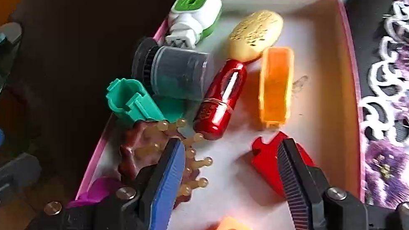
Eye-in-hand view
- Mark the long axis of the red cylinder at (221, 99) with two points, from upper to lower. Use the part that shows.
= (239, 61) and (203, 137)
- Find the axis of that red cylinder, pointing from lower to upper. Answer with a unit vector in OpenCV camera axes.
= x=0.40, y=-0.82, z=0.40
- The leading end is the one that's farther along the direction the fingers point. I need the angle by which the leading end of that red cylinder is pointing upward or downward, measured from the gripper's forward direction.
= 38 degrees up
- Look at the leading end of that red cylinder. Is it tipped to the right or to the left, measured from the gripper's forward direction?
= right
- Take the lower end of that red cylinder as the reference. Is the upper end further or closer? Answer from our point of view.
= further
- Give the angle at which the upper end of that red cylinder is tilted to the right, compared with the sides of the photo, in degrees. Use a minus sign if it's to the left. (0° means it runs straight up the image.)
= 25
